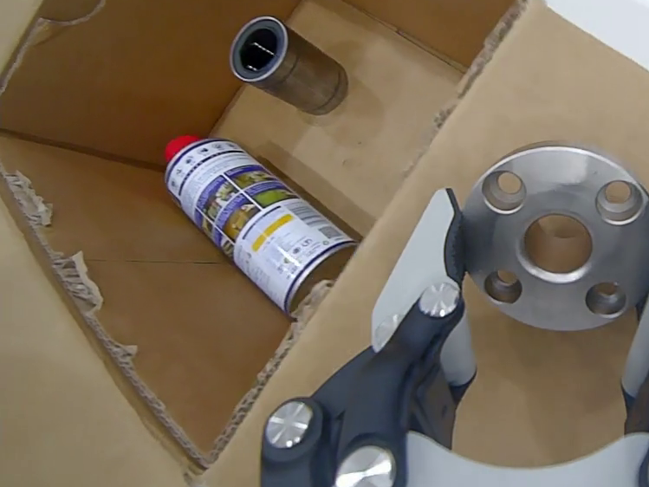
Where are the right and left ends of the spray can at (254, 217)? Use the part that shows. (326, 284) and (173, 139)
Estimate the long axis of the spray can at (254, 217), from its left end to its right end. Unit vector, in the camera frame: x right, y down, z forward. [0.60, 0.58, -0.55]
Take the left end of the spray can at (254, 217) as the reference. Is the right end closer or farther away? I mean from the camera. closer
